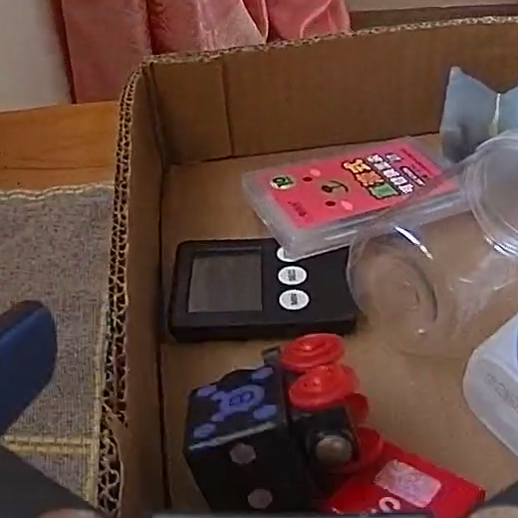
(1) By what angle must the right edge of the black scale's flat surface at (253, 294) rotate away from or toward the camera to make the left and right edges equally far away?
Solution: turn it 6 degrees away from the camera
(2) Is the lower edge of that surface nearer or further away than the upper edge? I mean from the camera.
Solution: nearer
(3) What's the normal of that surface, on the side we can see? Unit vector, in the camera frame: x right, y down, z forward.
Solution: x=-0.07, y=-0.74, z=-0.67
